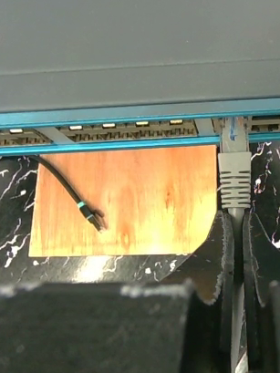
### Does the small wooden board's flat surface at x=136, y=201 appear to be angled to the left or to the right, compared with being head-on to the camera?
Left.

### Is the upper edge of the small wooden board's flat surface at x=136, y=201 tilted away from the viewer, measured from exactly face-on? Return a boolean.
True

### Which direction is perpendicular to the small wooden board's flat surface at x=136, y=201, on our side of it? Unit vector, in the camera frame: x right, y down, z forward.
[-0.25, -0.19, -0.95]

